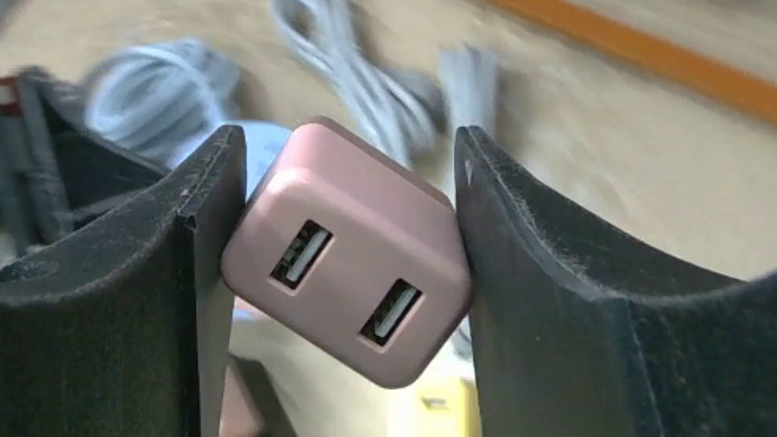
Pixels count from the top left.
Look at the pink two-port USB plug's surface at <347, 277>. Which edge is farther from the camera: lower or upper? Lower
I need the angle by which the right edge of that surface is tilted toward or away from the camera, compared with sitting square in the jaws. Toward by 4°
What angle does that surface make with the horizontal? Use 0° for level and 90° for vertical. 39°
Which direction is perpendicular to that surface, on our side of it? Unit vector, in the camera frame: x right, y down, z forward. x=-0.04, y=0.31, z=-0.95
